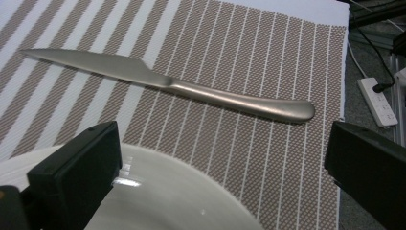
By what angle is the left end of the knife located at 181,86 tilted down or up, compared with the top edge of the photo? 16 degrees up.
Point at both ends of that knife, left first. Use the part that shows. 23,42 and 312,122
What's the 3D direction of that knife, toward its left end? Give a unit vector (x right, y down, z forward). (-0.96, -0.27, 0.06)
